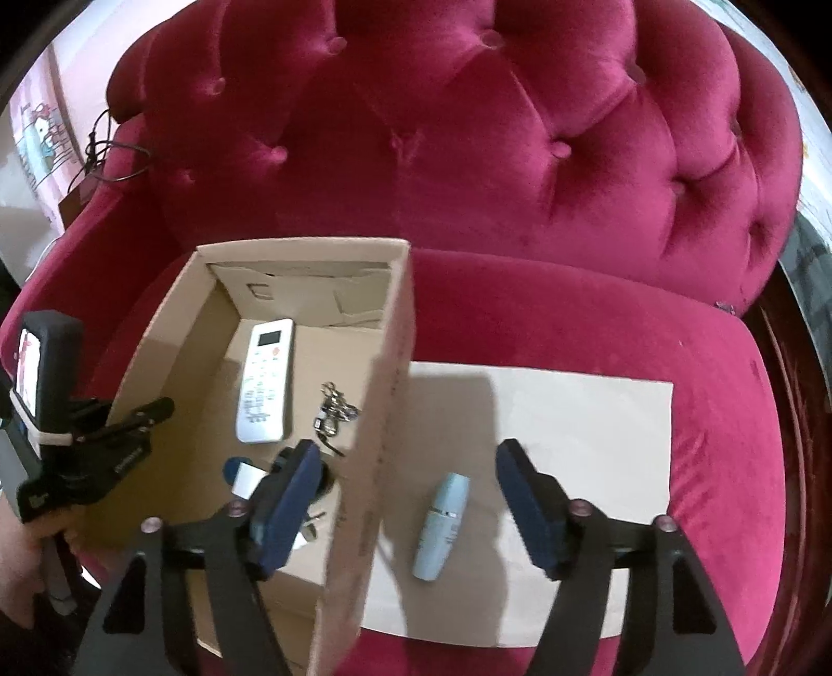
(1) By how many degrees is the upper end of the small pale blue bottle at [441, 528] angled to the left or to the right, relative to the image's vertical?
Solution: to the right by 17 degrees
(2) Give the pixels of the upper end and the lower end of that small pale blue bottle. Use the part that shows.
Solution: [457, 474] and [424, 581]
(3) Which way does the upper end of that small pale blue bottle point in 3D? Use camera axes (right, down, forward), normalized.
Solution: [0.28, -0.85, 0.45]
